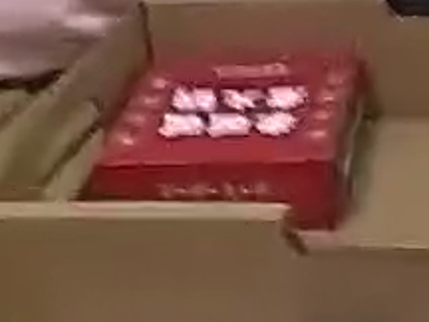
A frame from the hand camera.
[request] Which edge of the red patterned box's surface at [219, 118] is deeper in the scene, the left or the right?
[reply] Left
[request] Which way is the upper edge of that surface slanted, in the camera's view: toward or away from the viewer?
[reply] Away
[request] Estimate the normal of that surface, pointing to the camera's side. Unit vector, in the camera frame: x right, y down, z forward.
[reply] x=-0.14, y=-0.87, z=-0.46
